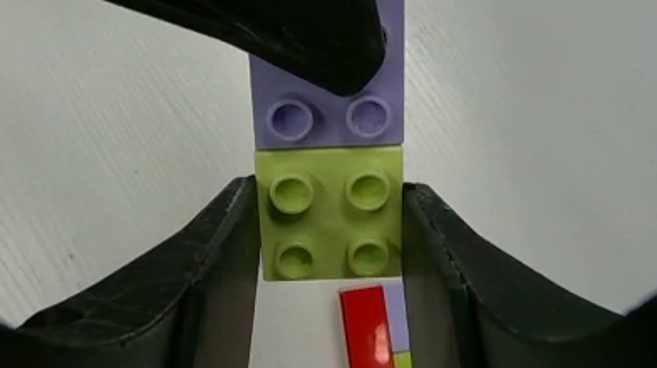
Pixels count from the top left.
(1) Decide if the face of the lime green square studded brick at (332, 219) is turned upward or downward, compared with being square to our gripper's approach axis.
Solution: Up.
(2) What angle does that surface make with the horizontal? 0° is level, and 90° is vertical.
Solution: 31 degrees.
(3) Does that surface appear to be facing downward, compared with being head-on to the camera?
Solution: Yes.
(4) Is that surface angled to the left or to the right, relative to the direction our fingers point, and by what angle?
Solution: 3 degrees right.
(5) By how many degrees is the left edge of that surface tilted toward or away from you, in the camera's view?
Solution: 2 degrees toward.
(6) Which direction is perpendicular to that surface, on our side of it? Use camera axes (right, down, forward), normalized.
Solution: x=0.03, y=0.43, z=-0.90
